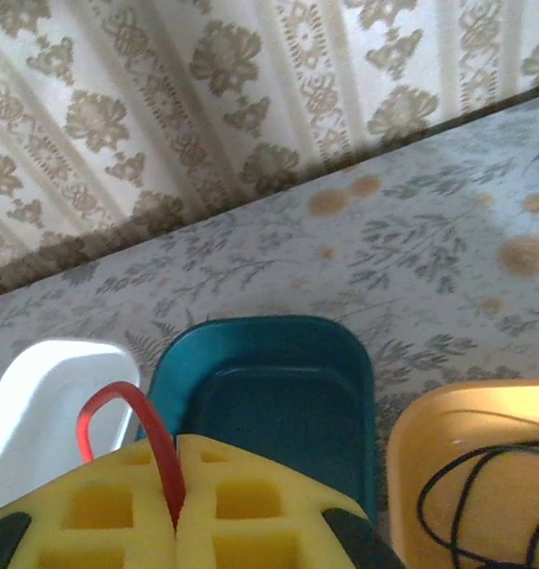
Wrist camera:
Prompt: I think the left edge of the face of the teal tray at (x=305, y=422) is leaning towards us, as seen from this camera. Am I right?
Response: nope

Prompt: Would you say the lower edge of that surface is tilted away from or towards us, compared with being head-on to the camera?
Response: towards

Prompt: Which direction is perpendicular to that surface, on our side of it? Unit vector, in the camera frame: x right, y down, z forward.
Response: (-0.28, -0.53, -0.80)

